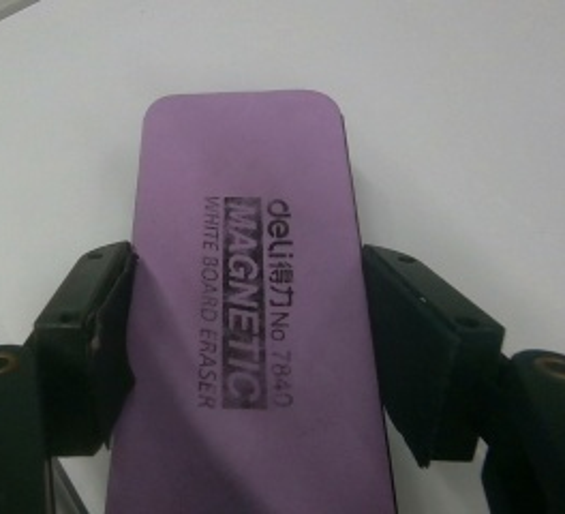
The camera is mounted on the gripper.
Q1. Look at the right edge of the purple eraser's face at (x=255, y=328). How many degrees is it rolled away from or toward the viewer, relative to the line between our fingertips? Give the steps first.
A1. Normal (right, down, forward): (0.09, -0.38, -0.92)
Line between the fingertips: (0.98, 0.01, 0.18)
Result: Toward the viewer by 5 degrees.

